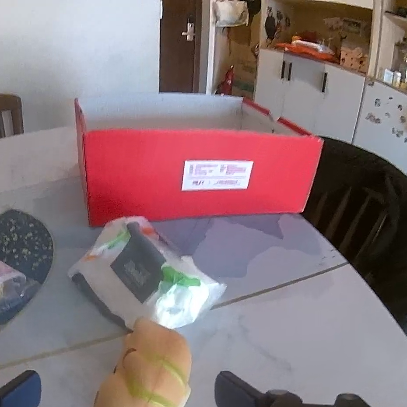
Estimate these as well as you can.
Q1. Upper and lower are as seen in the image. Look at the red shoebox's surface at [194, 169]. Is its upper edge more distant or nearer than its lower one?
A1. nearer

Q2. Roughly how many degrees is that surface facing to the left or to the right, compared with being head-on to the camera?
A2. to the right by 21 deg

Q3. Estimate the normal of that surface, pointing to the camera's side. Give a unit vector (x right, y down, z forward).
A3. x=0.33, y=0.52, z=-0.78

